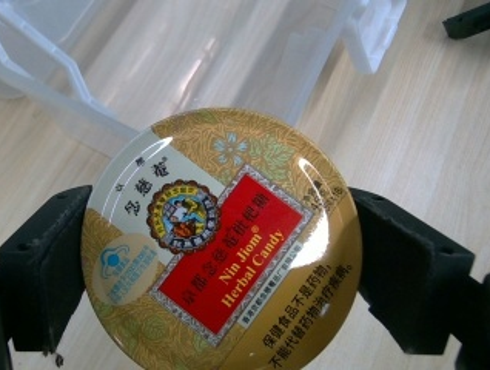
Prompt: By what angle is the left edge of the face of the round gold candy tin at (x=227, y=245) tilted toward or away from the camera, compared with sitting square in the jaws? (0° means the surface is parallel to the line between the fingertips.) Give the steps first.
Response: Normal (right, down, forward): (0.16, -0.06, -0.99)
Line between the fingertips: (0.98, 0.01, 0.18)
Result: Away from the camera by 1°.

